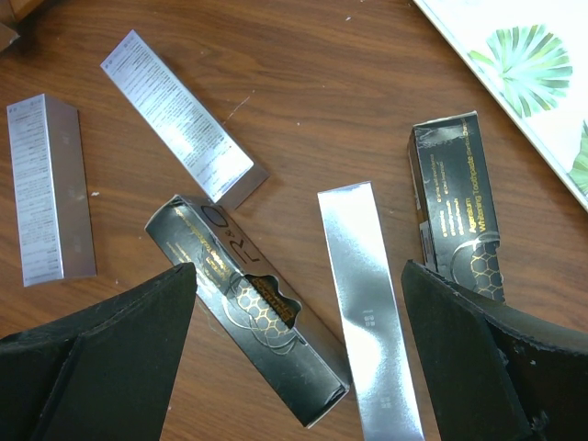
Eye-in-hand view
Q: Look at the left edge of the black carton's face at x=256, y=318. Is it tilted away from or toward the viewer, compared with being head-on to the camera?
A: Away.
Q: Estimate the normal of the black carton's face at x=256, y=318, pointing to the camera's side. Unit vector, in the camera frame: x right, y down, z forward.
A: x=-0.27, y=-0.08, z=-0.96
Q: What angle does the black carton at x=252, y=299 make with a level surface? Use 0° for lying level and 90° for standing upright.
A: 1°.
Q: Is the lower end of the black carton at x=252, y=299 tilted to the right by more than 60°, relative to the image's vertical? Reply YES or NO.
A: NO
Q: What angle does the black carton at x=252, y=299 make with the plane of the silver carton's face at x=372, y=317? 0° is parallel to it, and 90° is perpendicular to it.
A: 1°.
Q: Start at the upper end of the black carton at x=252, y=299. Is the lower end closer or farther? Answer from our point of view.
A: Closer.
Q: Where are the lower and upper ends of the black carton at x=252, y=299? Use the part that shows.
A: x=337, y=403 and x=171, y=198
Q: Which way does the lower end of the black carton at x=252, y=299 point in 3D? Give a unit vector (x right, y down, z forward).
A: x=0.65, y=0.72, z=-0.23
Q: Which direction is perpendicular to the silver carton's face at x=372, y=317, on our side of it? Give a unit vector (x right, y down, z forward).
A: x=-0.26, y=-0.09, z=-0.96
